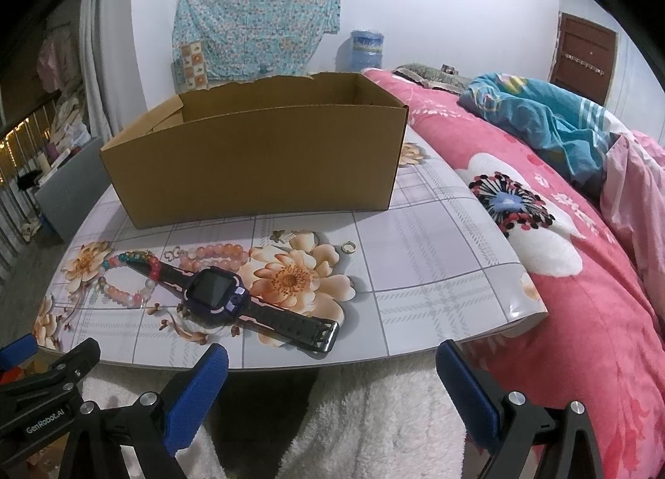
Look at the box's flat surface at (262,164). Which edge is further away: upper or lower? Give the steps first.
Normal (right, down, forward): x=0.07, y=0.73, z=-0.67
Result: lower
